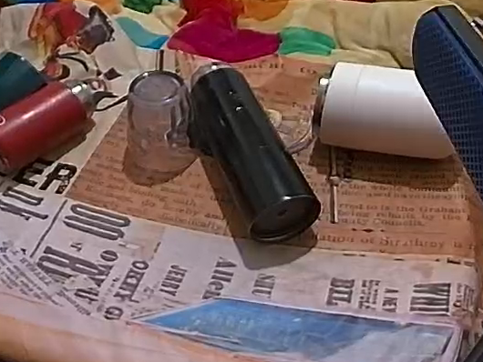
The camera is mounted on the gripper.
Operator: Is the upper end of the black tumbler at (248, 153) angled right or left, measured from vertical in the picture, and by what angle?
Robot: Left by 29 deg
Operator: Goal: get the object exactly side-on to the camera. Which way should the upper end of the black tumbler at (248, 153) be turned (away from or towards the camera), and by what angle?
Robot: Turn it towards the camera by 43 deg
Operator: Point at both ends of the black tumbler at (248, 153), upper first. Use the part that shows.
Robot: (202, 69) and (294, 236)
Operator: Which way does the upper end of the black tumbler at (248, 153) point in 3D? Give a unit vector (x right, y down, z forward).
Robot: [-0.34, -0.70, 0.63]
